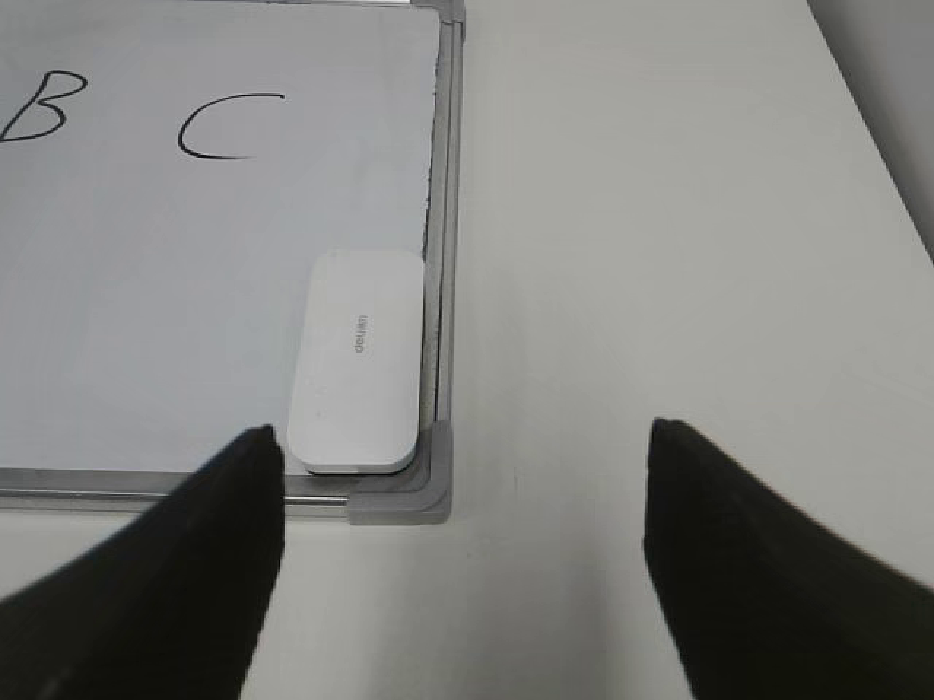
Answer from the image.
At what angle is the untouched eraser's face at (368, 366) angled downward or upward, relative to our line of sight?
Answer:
Upward by 38°
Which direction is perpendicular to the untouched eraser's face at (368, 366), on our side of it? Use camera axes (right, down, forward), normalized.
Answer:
x=-0.01, y=-0.63, z=-0.77
